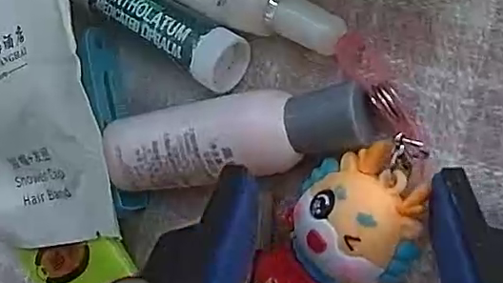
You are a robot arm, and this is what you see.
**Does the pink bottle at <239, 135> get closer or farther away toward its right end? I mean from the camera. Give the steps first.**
Ends: right <373, 105>; left <106, 163>
Axis, left to right (right, down, forward): [0.90, -0.20, -0.39]
Result: Closer

